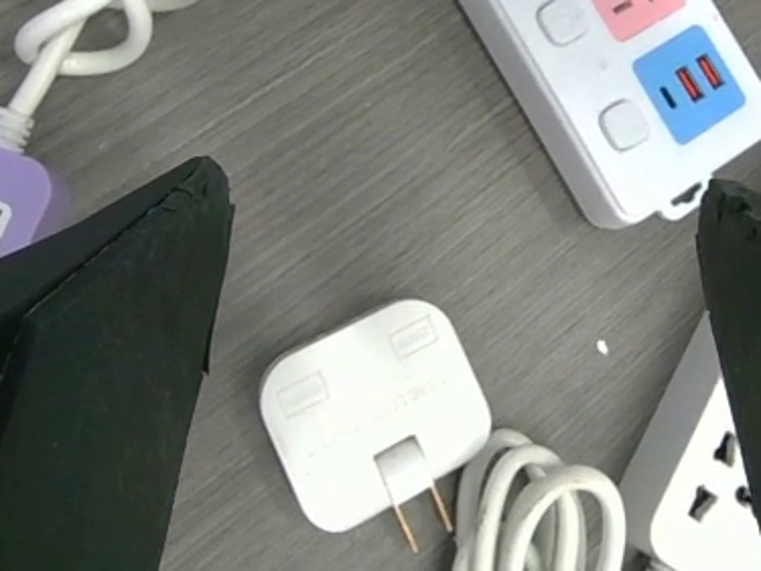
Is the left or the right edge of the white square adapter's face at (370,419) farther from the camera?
right
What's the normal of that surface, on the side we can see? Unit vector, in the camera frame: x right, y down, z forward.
(0.17, 0.02, -0.99)
